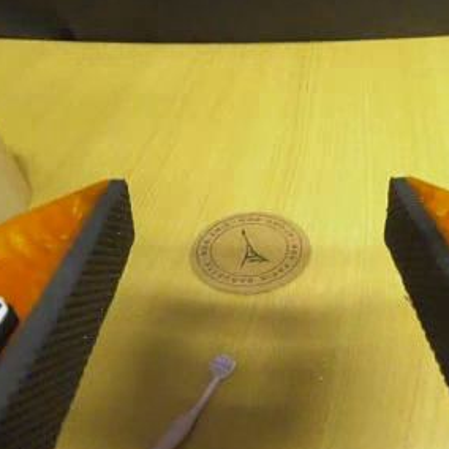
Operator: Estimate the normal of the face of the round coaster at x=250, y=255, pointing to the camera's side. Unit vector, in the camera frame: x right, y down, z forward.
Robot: x=-0.16, y=-0.59, z=-0.79
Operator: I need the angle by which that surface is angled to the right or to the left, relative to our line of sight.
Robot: left by 9 degrees
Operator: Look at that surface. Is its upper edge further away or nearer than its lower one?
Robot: further away
